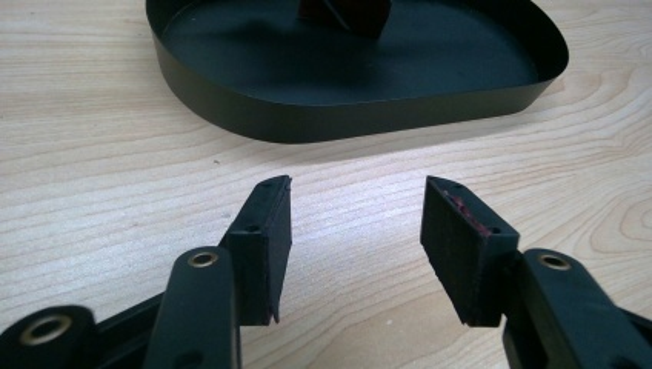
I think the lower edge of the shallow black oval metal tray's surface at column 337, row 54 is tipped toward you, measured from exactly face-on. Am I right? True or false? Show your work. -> Normal (right, down, forward): (0.21, -0.52, -0.83)
Result: True
